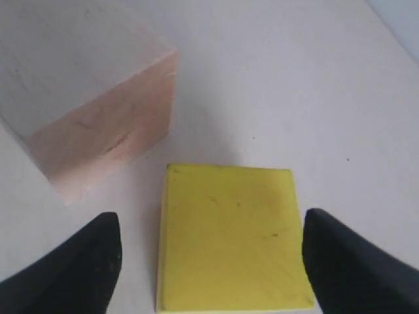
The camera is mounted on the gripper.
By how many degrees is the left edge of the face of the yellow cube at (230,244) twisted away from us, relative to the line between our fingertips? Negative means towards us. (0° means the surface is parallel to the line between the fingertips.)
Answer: -7
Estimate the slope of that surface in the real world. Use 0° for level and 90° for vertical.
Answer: 2°.
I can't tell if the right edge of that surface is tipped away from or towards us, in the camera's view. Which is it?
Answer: Away from us.
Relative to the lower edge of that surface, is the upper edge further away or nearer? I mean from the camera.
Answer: Further away.
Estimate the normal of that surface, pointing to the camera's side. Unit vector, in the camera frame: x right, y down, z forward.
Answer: (0.15, -0.44, -0.88)
